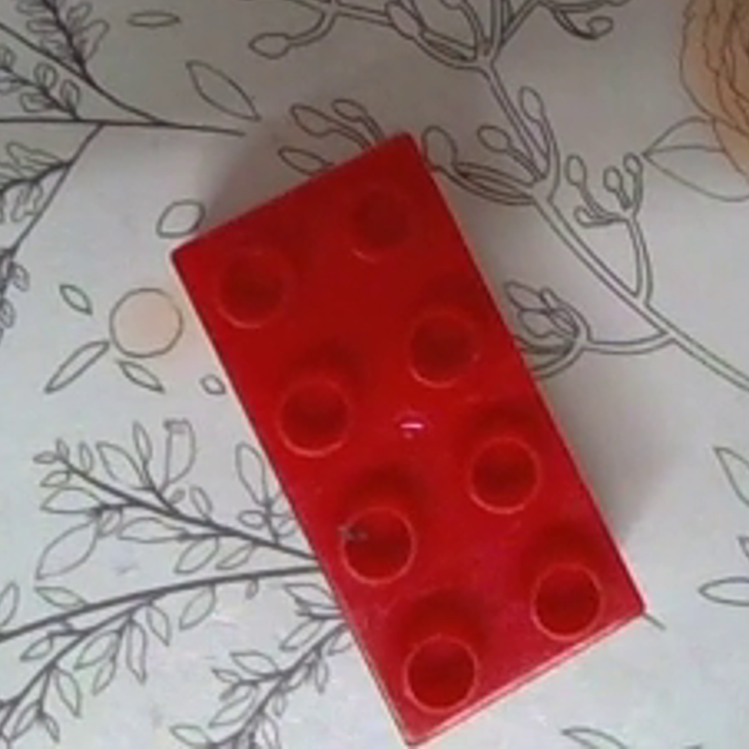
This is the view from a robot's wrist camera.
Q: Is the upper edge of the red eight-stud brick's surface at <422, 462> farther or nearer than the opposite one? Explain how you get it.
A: Normal (right, down, forward): x=0.03, y=0.17, z=-0.99
Result: nearer
